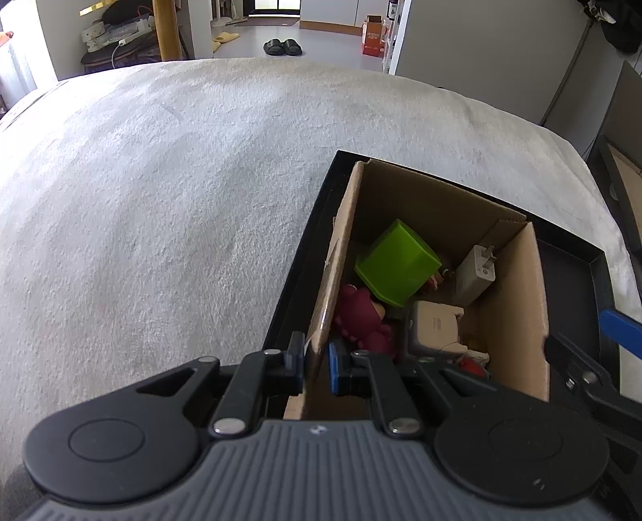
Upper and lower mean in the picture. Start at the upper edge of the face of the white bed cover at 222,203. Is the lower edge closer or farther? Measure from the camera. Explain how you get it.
Normal (right, down, forward): (0.08, -0.55, -0.83)
Result: Closer.
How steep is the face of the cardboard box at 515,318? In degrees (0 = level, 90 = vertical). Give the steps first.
Normal (right, down, forward): (-0.97, -0.24, 0.01)
Up: (0.08, -0.54, -0.84)
Result: 87°.
